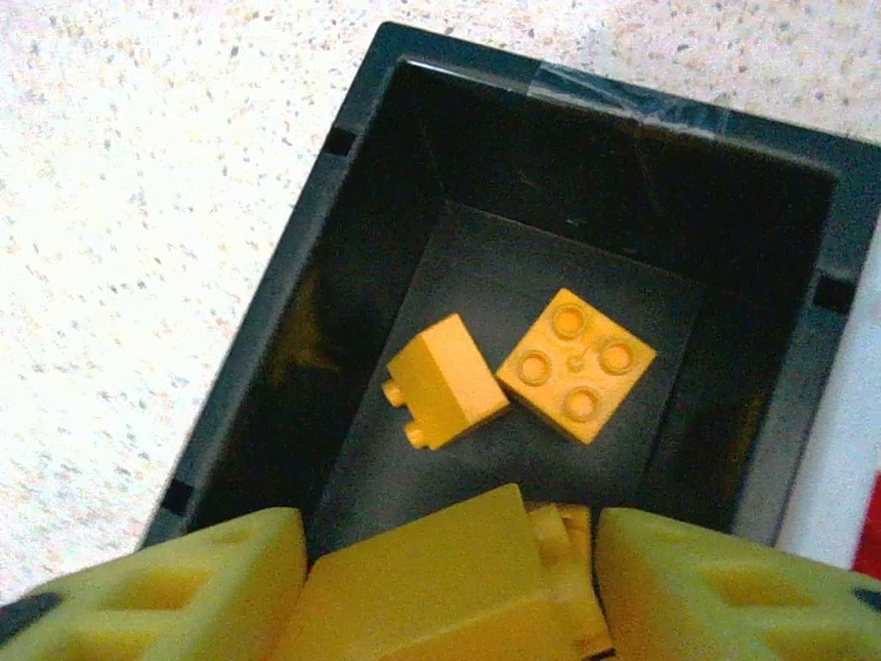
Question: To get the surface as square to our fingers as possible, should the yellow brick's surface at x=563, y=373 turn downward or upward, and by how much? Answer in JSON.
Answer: {"turn": "down", "degrees": 36}

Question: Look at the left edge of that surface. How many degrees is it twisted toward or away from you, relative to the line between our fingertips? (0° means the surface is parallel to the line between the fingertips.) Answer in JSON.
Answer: {"direction": "away", "degrees": 8}

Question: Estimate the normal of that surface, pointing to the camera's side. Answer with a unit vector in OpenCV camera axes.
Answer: [-0.16, -0.18, -0.97]

